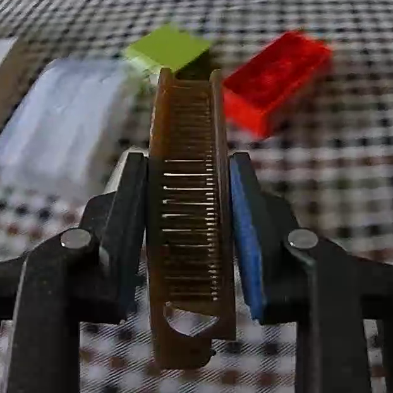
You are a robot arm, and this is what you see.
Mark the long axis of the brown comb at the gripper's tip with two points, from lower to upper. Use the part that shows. (188, 369) and (190, 69)
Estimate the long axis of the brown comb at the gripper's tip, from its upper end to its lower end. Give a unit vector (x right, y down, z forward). x=0.00, y=0.93, z=-0.38
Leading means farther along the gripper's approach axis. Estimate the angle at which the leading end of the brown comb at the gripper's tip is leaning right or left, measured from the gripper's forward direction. 1° right
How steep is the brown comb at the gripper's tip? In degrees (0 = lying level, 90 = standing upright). 10°
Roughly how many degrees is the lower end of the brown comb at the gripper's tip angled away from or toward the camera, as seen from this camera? 22° toward
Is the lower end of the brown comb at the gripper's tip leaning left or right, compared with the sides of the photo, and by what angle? 0°
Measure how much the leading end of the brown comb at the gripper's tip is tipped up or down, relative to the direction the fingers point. 33° up
